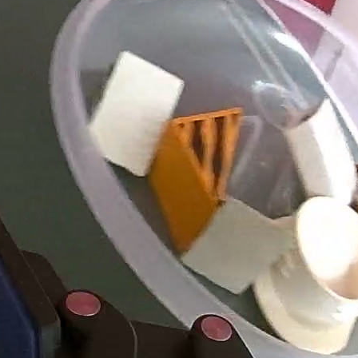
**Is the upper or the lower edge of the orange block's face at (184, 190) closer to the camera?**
Upper.

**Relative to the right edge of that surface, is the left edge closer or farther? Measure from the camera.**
Farther.

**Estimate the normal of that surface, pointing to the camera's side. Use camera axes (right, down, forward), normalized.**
(-0.80, 0.12, -0.58)

